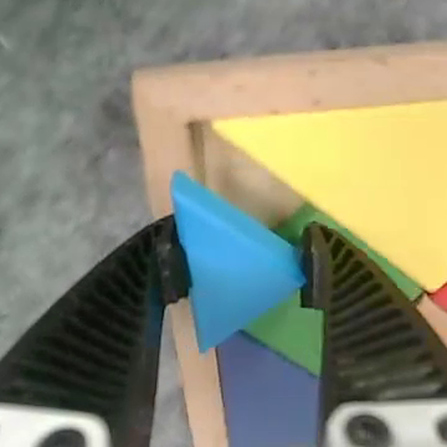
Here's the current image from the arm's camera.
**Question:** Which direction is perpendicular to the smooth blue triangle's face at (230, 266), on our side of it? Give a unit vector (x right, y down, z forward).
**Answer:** [-0.11, 0.53, -0.84]

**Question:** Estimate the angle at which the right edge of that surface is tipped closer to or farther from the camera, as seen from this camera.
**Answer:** 7 deg closer

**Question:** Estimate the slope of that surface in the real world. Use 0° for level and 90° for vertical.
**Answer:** 7 deg

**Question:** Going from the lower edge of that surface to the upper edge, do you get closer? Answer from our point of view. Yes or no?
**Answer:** yes

